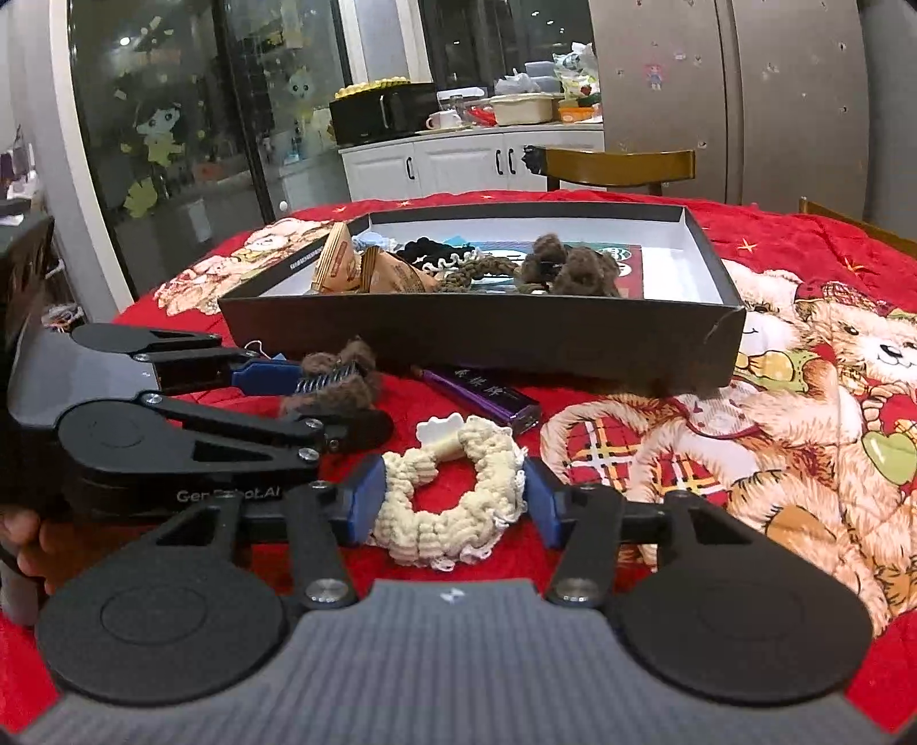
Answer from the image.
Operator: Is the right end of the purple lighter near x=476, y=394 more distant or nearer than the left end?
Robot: nearer
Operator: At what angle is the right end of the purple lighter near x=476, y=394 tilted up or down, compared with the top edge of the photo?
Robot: down by 24°
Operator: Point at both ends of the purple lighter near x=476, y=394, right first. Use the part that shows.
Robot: x=539, y=422 and x=414, y=365
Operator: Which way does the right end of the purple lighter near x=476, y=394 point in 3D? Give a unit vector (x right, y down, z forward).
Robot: x=0.69, y=0.29, z=-0.66
